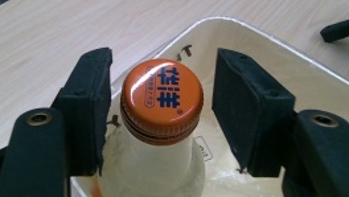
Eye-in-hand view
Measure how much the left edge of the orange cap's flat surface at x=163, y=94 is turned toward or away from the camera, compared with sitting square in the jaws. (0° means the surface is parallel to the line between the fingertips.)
1° toward the camera
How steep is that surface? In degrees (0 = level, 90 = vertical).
2°
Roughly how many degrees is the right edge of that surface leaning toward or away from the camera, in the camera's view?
6° away from the camera
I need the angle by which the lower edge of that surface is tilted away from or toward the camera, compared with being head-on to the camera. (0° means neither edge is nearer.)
31° toward the camera
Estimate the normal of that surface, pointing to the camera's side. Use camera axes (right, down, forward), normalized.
(0.12, -0.51, -0.85)
